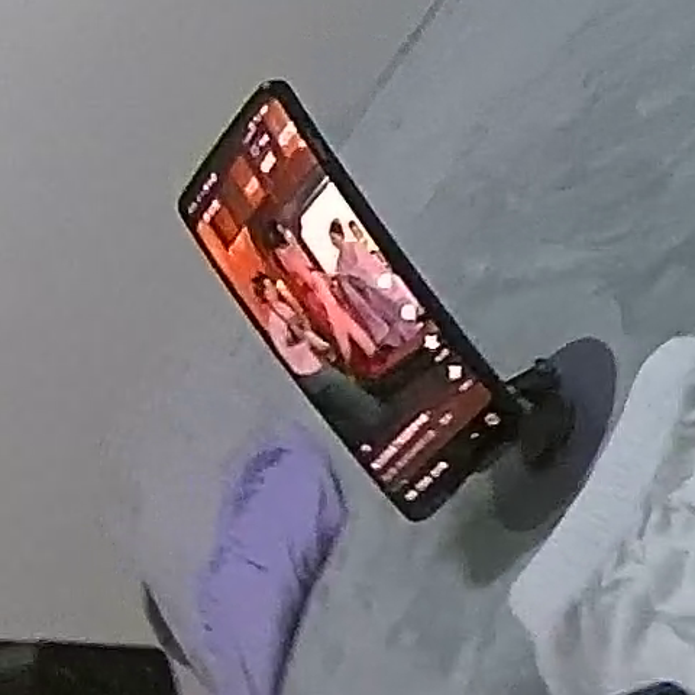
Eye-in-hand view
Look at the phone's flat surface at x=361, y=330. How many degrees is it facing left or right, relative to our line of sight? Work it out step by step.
Normal (right, down, forward): x=-0.50, y=0.32, z=-0.80
Result: 31 degrees left

